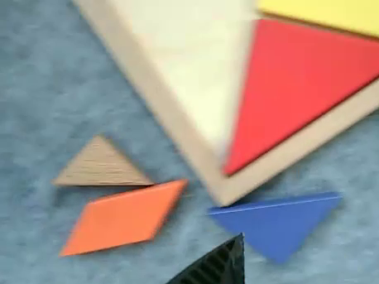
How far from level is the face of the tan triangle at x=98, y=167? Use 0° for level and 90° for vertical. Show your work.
Normal (right, down, forward): (-0.23, 0.09, -0.97)
Up: (-0.25, 0.14, -0.96)
Result: 3 degrees
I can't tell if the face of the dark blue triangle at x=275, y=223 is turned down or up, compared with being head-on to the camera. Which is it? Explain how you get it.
Normal (right, down, forward): (-0.26, 0.14, -0.96)
Result: down
